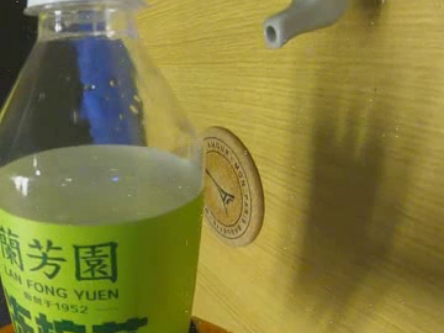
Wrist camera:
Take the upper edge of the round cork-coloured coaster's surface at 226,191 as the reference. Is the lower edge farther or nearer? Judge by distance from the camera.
farther
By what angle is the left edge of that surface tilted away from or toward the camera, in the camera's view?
60° away
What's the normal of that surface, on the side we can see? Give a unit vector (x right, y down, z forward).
[-0.85, 0.21, -0.49]
